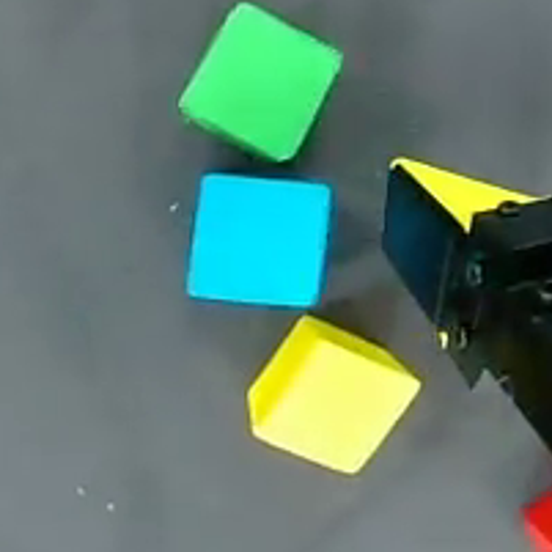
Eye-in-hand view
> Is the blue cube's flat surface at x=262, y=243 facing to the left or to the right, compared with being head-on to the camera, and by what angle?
to the right by 4°
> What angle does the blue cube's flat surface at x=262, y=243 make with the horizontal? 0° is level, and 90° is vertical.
1°
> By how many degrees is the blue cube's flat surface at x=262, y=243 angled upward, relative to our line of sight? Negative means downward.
-7
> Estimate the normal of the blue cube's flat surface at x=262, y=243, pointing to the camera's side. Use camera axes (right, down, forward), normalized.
x=0.09, y=0.17, z=-0.98
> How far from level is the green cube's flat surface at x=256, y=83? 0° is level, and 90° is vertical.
0°
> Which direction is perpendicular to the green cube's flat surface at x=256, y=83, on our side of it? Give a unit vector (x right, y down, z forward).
x=0.09, y=0.15, z=-0.98
